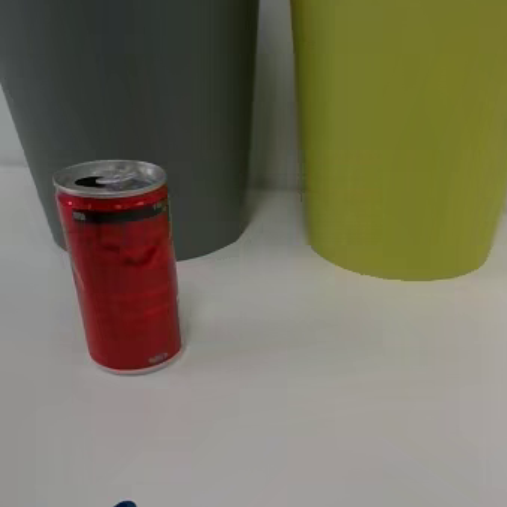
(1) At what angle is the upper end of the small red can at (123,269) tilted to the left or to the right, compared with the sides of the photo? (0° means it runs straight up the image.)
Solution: left by 7°
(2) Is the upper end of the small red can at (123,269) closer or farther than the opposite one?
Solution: closer
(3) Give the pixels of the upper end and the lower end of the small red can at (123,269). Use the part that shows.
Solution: (109,161) and (136,373)
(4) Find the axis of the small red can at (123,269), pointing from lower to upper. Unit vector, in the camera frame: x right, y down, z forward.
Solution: (0.01, -0.91, -0.42)
